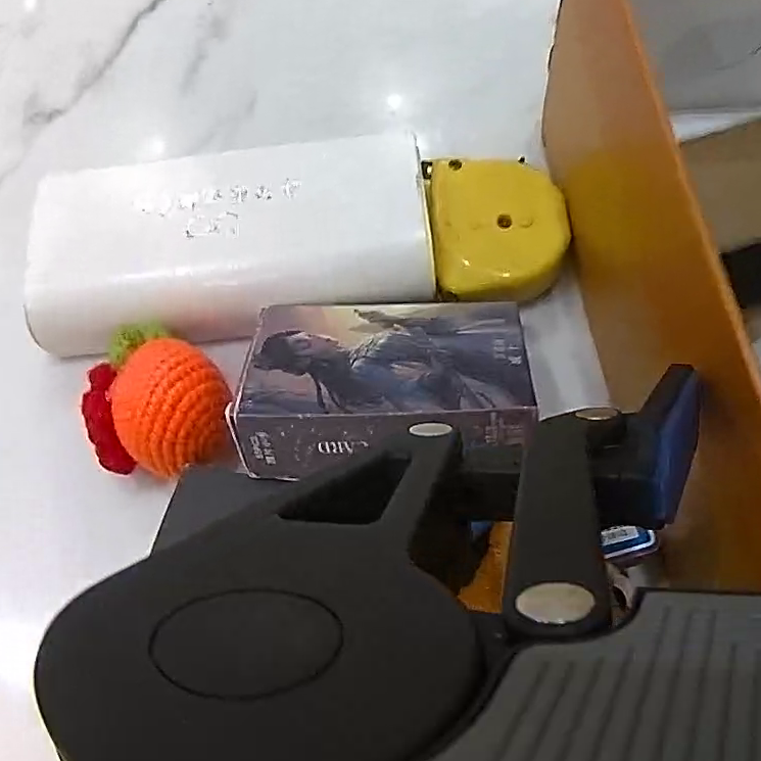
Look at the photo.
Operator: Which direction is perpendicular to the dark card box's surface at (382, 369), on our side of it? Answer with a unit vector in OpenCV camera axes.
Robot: [-0.12, -0.78, -0.61]
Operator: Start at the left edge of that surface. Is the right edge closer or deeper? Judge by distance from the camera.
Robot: Closer.
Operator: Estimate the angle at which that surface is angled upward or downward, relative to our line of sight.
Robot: 53 degrees up.
